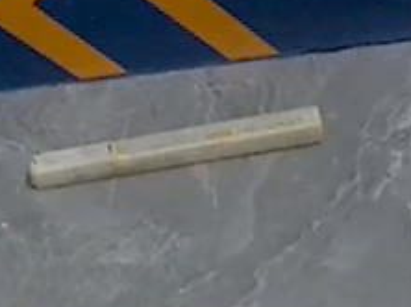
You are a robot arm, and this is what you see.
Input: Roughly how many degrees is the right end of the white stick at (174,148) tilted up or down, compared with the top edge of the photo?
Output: Up by 10 degrees.
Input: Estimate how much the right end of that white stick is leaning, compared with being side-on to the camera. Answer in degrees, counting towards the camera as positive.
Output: 2
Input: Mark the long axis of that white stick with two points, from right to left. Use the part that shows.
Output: (323,123) and (27,173)
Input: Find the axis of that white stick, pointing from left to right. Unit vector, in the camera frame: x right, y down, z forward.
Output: (0.99, -0.14, -0.01)
